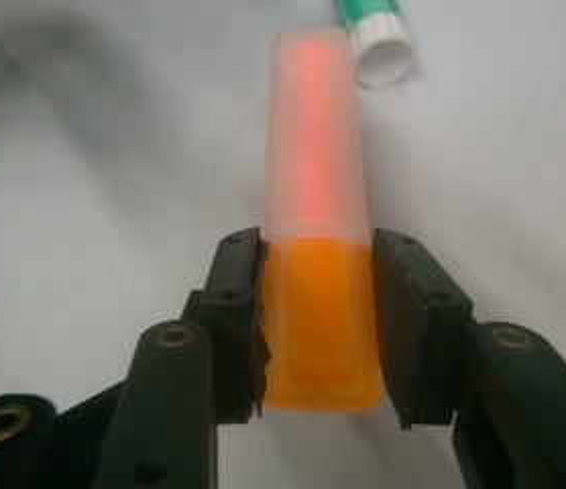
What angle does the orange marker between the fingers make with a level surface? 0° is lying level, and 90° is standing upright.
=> 5 degrees
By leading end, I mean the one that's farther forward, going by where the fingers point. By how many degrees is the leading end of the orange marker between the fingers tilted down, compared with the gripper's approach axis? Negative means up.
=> -42
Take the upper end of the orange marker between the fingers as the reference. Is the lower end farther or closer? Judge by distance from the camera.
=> closer
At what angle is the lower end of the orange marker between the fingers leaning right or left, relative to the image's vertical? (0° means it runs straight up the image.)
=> 2 degrees right
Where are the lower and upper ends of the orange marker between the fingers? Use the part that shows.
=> (323, 410) and (308, 27)
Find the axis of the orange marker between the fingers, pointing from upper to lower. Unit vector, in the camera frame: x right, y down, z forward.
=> [0.00, 0.87, -0.49]
